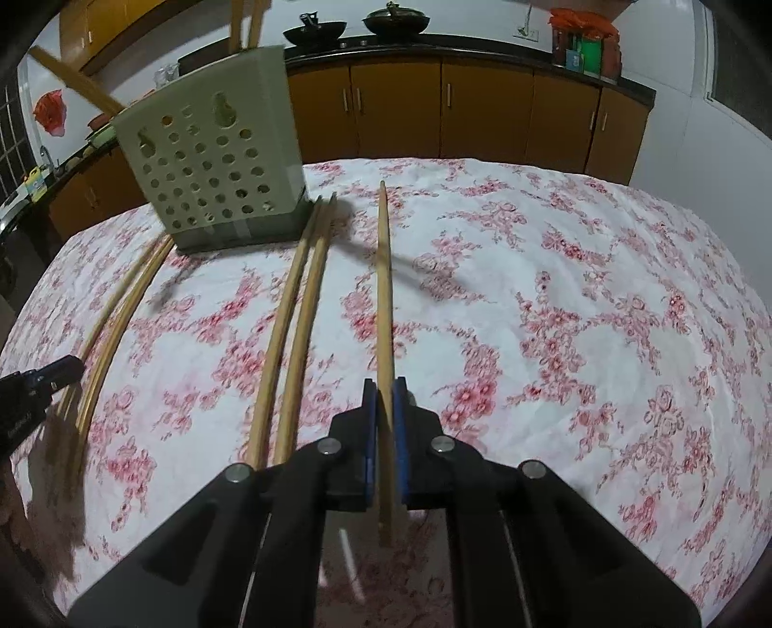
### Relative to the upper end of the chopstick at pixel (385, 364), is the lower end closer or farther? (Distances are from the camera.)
closer

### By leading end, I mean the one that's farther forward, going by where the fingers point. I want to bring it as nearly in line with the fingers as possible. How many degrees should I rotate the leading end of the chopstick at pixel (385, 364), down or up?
turn it down by 36°

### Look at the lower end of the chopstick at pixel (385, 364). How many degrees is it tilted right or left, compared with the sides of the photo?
0°

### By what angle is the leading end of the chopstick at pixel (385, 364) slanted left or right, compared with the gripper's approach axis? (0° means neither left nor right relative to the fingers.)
0°

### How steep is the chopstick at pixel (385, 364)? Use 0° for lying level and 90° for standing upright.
0°

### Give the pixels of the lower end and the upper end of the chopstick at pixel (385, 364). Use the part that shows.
(386, 546) and (383, 180)

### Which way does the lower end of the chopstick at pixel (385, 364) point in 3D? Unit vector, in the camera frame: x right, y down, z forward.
[0.01, 0.78, -0.63]

